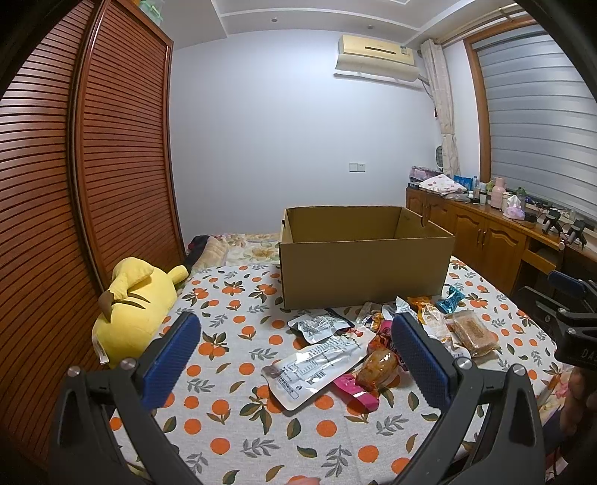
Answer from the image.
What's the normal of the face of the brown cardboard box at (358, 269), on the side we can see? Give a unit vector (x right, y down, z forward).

(0.03, 0.39, -0.92)

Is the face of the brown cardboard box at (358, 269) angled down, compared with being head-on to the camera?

Yes

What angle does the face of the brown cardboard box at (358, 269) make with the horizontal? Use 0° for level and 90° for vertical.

88 degrees

